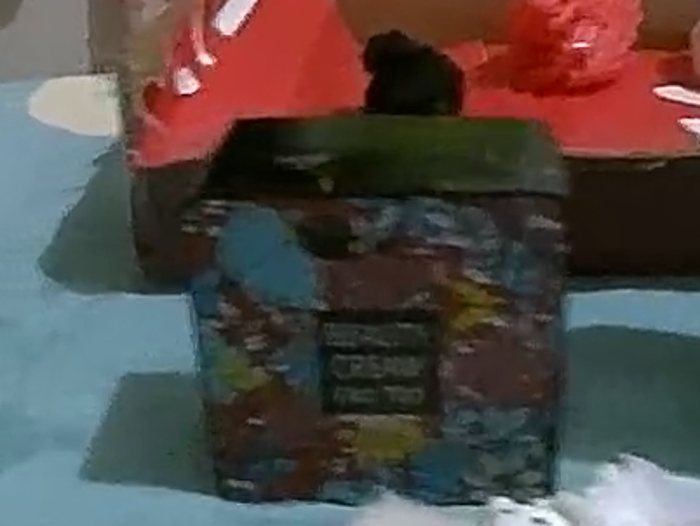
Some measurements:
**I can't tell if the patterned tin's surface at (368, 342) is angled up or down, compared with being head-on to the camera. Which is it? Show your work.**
Normal (right, down, forward): (-0.08, 0.44, -0.89)
Result: Down

